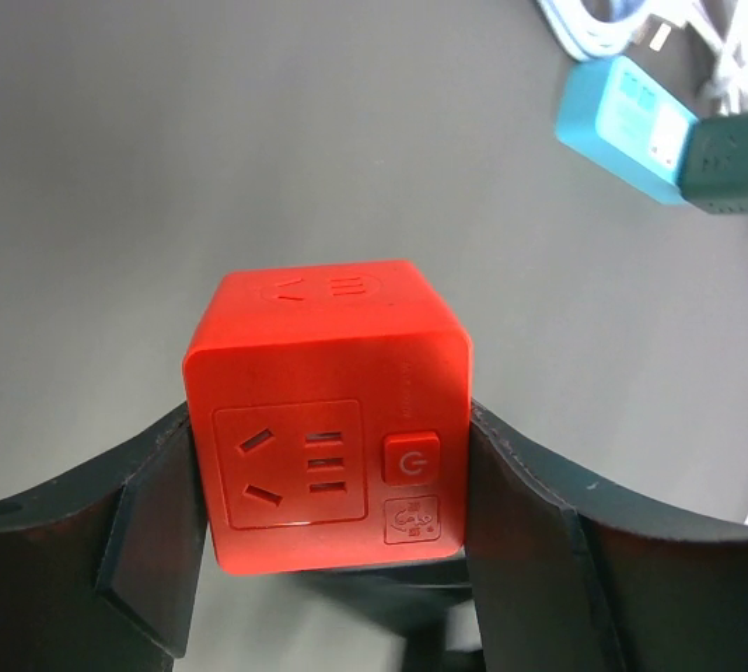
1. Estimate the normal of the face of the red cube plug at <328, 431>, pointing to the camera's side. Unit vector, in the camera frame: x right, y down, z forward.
(0.13, 0.33, -0.93)
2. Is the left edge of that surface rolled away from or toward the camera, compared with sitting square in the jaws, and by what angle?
toward the camera by 5°
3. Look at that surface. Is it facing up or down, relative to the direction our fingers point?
up
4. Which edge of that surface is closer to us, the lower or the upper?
the upper edge
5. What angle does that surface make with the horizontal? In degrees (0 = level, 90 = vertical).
28°
